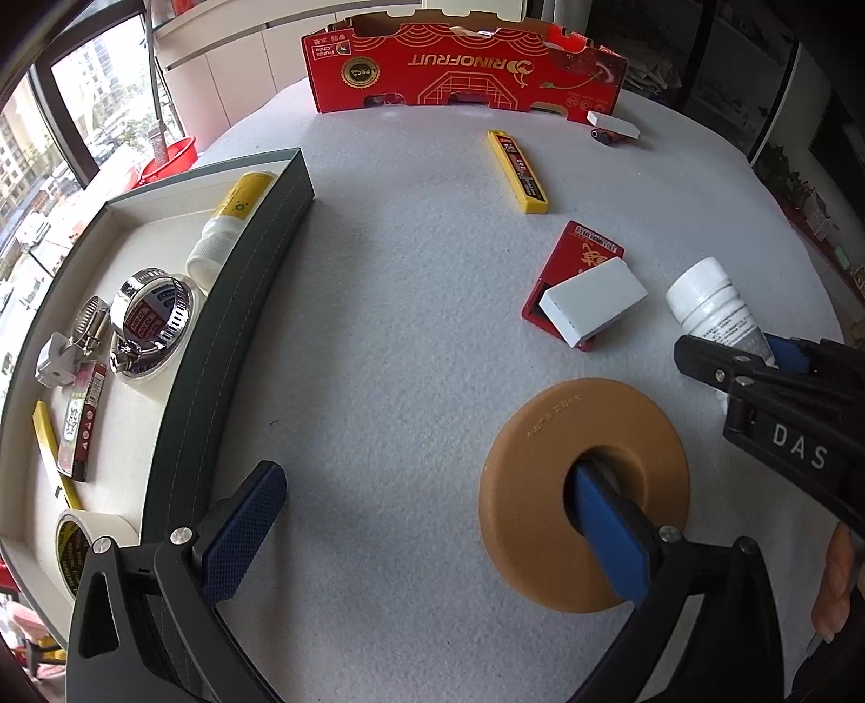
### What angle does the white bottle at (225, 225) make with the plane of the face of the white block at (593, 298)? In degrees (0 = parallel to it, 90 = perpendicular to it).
2°

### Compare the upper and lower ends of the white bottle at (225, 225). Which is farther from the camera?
The upper end

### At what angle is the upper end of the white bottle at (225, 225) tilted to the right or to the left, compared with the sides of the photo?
To the right by 29°

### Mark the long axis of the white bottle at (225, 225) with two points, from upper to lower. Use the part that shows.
(262, 166) and (194, 287)

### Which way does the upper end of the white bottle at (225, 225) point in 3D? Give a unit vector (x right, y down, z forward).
[0.12, -0.92, 0.38]

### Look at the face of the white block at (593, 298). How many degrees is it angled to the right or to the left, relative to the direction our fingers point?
To the left by 2°

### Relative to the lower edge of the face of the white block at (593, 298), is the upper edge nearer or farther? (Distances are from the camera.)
Farther

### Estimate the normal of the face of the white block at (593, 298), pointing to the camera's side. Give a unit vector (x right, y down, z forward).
[0.01, -0.42, -0.91]

